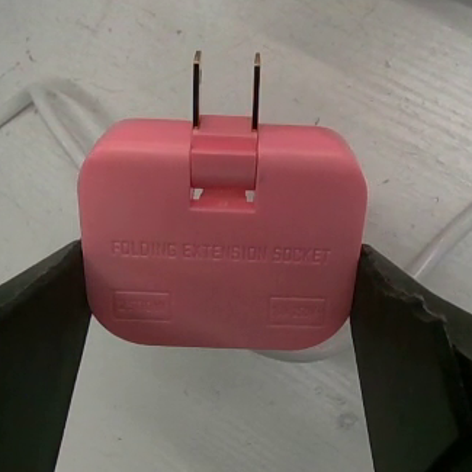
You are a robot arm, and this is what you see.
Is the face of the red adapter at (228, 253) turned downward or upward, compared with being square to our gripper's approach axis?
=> up
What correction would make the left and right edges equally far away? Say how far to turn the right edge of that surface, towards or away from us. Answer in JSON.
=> {"turn": "away", "degrees": 2}
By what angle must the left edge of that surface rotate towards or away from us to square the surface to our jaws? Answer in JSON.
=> {"turn": "none", "degrees": 0}
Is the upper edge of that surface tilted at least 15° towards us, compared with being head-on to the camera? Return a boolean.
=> true
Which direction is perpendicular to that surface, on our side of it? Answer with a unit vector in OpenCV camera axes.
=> (-0.01, 0.44, -0.90)
